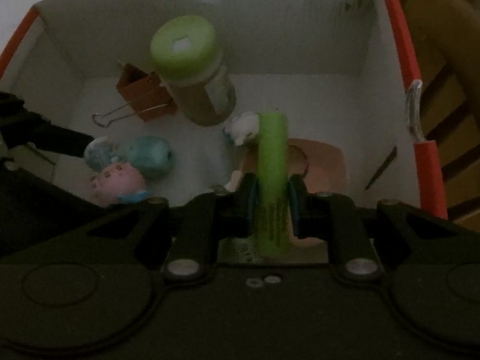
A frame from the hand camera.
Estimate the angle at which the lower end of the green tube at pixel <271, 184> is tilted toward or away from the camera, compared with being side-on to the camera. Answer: 20° toward
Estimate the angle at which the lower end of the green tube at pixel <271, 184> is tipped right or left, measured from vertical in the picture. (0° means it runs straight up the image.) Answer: 0°
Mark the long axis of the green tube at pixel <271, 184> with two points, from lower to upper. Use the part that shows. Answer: <271, 257> and <272, 111>
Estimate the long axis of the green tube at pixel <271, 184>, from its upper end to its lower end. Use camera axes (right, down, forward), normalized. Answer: x=-0.05, y=0.94, z=-0.33
